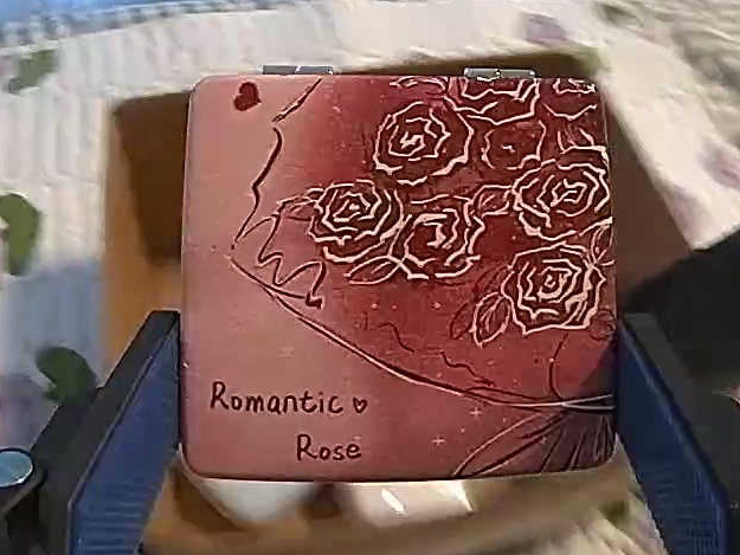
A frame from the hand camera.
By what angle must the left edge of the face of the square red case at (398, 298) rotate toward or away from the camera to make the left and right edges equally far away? Turn it 4° away from the camera
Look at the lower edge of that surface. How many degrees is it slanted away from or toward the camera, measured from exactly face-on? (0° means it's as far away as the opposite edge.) 4° toward
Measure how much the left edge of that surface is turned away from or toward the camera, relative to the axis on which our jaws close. 4° toward
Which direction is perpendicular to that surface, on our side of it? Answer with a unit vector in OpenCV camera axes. x=0.04, y=-0.10, z=-0.99
